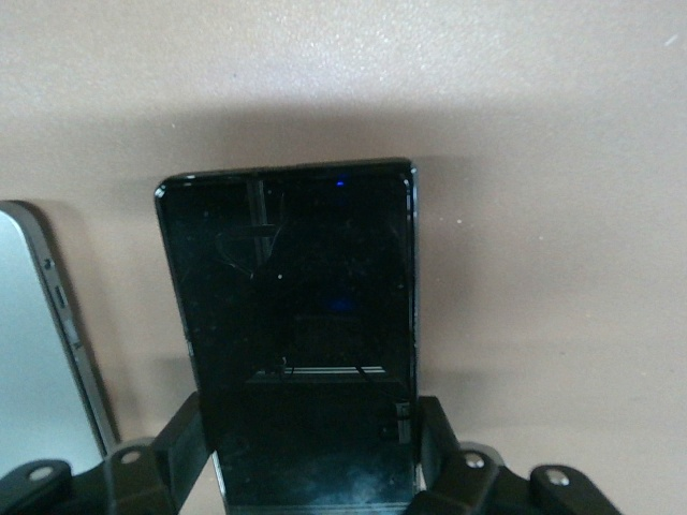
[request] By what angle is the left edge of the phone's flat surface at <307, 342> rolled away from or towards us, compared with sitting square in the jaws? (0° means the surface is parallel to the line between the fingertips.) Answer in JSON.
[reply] {"direction": "away", "degrees": 2}
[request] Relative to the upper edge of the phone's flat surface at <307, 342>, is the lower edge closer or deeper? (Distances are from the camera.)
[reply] Deeper
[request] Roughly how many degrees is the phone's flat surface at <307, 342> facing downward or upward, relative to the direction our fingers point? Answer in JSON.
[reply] {"direction": "down", "degrees": 12}
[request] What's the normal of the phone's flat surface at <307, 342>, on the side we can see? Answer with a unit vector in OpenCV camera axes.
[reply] [-0.03, 0.31, -0.95]
